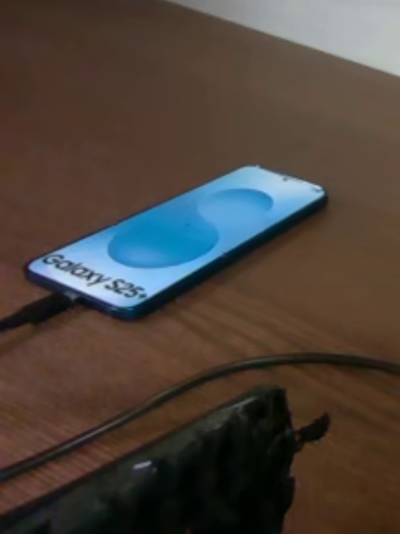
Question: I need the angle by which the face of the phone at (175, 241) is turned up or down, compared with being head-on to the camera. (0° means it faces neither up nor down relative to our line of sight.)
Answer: 57 degrees up.

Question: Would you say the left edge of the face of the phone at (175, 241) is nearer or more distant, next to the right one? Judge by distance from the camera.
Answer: More distant.

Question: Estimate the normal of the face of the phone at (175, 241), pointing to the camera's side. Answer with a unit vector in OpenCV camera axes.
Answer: x=-0.11, y=-0.81, z=-0.58

